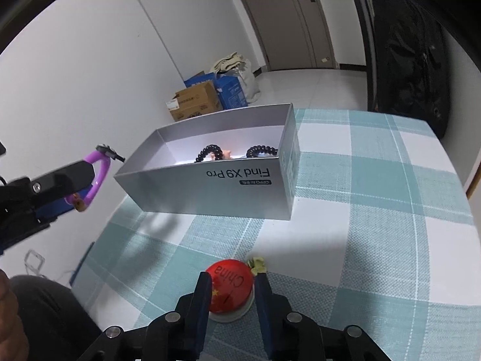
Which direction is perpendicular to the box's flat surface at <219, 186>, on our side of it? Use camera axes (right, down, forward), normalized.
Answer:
[-0.28, 0.68, -0.68]
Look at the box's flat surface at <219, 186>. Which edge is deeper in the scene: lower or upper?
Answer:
the lower edge
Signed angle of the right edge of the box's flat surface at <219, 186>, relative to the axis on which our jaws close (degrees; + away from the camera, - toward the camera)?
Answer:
-18
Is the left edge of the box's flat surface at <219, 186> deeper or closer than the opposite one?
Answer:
deeper
